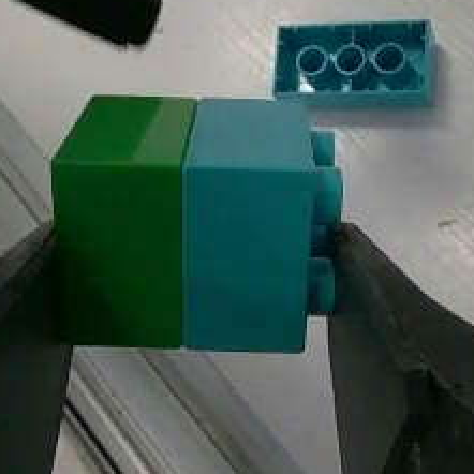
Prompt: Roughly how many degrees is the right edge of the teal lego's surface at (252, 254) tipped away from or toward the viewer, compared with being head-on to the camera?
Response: toward the viewer by 4 deg

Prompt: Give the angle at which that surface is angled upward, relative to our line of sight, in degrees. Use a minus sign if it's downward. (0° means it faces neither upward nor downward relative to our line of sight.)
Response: -25

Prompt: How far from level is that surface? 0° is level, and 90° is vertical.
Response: 36 deg

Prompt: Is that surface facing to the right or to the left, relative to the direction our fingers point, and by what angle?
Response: to the left by 5 deg

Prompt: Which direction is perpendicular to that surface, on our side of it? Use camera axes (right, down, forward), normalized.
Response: (-0.08, 0.41, -0.91)

